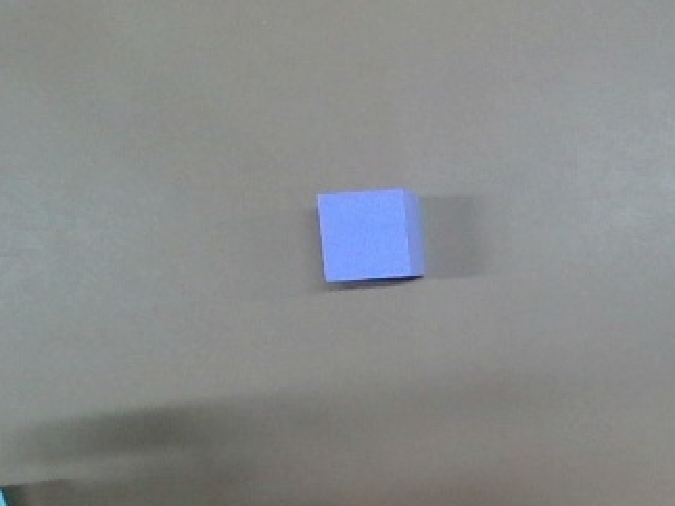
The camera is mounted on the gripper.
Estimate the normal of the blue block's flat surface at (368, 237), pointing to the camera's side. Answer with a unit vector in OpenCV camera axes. [-0.28, -0.01, -0.96]
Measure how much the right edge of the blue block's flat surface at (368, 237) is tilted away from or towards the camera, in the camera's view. 14 degrees towards
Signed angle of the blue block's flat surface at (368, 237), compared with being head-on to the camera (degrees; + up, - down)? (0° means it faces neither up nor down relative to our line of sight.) 2
